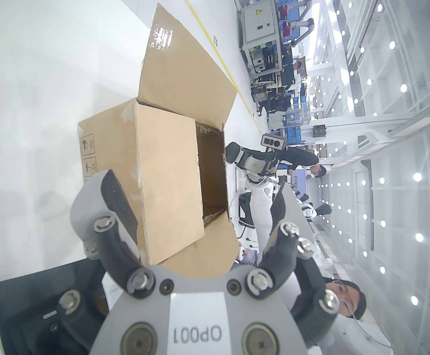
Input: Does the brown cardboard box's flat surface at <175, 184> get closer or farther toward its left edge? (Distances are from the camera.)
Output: Closer.
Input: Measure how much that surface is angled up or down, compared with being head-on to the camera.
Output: 0 deg.
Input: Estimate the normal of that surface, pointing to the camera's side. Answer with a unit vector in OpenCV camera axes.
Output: (0.86, -0.03, -0.51)
